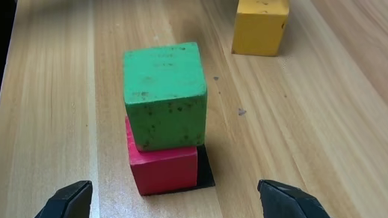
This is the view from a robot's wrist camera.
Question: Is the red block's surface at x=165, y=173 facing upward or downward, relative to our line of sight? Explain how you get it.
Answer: Normal (right, down, forward): (0.21, 0.68, -0.70)
Result: Down

